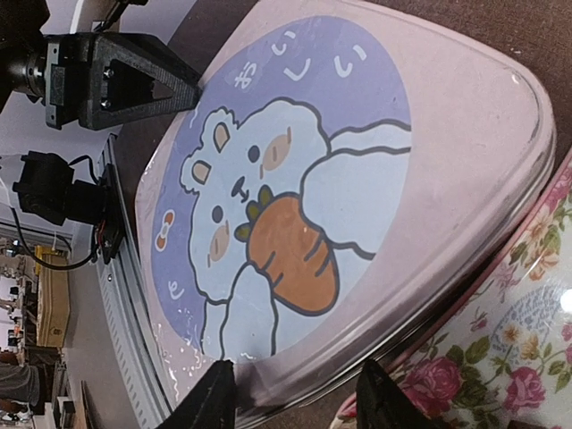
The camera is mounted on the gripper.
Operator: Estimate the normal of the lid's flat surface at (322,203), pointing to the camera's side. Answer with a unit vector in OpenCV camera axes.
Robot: [-0.67, -0.22, -0.71]
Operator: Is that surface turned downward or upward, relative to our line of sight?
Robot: up
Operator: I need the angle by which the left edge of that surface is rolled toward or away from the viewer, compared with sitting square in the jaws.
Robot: 40° away
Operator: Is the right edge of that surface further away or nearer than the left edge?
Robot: nearer
